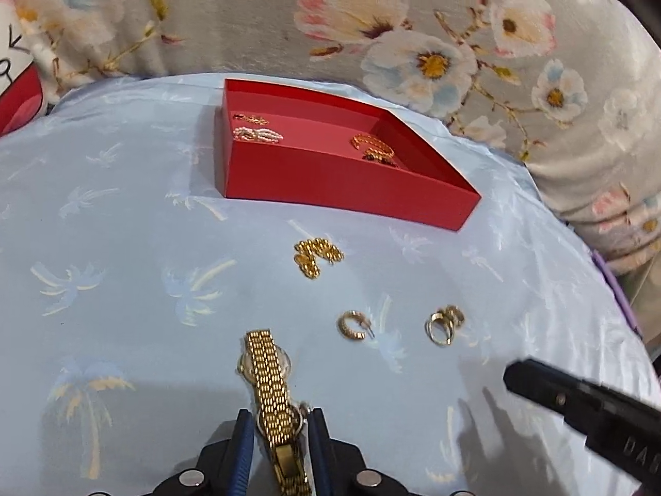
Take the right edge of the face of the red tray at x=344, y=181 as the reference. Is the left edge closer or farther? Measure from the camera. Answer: Closer.
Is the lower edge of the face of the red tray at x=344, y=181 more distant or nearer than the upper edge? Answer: More distant.
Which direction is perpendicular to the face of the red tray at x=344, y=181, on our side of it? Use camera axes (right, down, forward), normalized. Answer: [0.25, 0.68, -0.69]
